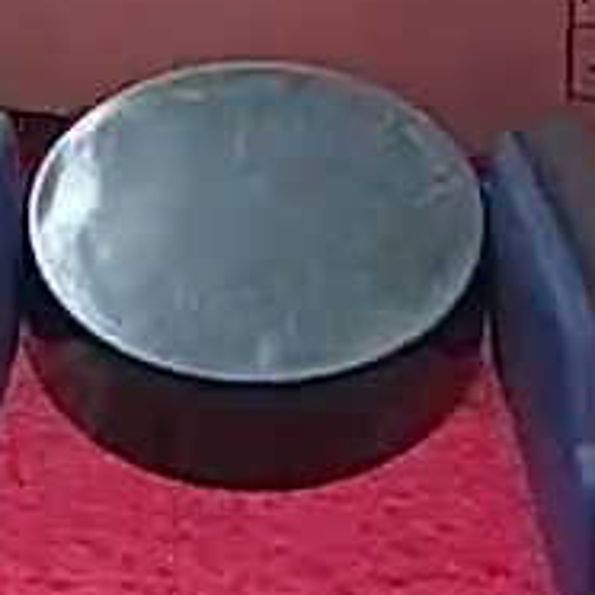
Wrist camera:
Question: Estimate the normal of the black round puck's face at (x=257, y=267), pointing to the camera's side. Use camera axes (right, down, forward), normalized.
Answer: (0.02, -0.62, -0.78)

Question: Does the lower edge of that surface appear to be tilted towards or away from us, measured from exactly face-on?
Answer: Towards us

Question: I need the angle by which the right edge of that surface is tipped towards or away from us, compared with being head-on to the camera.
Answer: 1 degree away from us

